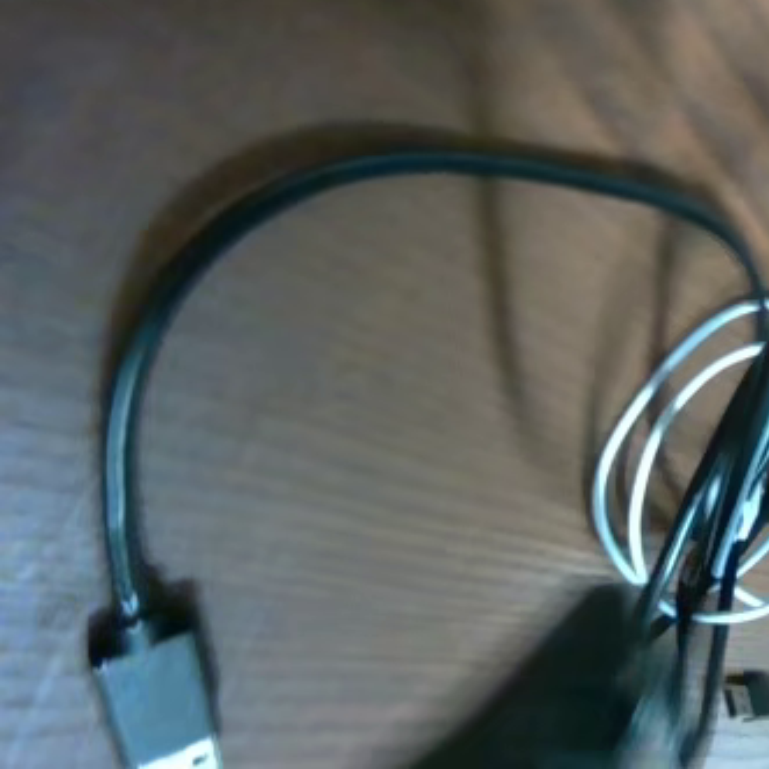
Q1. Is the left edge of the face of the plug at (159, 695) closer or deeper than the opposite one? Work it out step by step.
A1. Normal (right, down, forward): (0.36, 0.40, -0.84)
Result: Closer

